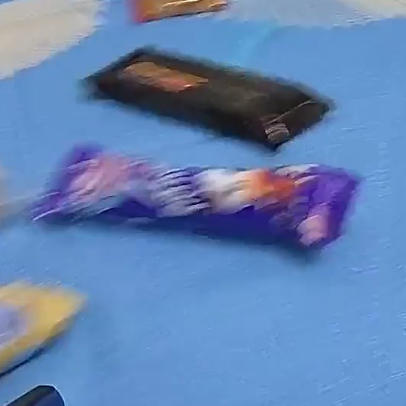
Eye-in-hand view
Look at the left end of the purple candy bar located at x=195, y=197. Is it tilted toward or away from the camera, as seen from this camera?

Away from the camera

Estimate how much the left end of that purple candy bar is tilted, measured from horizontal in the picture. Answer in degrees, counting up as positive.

7

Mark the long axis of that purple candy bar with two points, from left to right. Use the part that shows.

x=36, y=179 and x=354, y=217

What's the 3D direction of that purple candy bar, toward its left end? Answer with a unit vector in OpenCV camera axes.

(-0.94, -0.12, 0.31)

